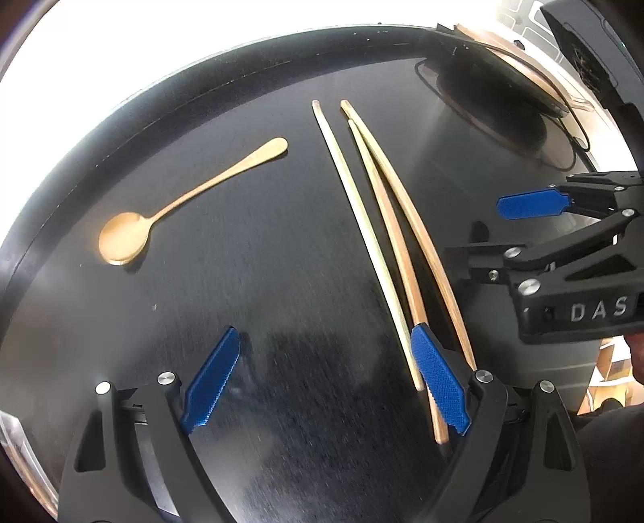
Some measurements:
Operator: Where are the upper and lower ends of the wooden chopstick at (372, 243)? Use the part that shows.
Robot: (311, 101) and (419, 391)
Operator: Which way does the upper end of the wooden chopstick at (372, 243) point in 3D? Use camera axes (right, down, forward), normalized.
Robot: (-0.26, -0.90, 0.35)
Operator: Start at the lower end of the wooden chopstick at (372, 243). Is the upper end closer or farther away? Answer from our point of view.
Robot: farther away
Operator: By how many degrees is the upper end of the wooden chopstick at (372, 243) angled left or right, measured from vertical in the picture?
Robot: left by 20°
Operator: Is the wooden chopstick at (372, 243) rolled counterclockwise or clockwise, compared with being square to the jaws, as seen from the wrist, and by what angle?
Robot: counterclockwise by 18°
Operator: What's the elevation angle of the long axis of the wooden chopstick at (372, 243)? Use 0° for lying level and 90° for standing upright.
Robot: 0°
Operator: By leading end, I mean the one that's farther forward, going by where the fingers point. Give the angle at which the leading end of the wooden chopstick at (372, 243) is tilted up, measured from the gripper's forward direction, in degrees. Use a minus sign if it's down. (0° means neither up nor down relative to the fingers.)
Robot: 55
